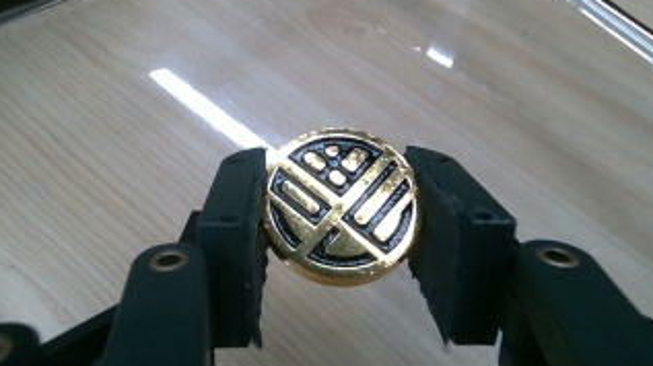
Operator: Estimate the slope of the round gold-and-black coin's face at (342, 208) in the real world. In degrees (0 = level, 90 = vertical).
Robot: 5°
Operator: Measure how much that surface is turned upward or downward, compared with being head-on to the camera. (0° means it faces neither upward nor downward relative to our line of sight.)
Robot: 22° up
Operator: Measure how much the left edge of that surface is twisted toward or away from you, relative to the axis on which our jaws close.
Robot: 4° away
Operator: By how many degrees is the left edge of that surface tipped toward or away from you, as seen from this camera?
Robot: 2° toward
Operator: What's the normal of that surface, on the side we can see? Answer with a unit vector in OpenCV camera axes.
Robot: [-0.01, -0.43, -0.90]
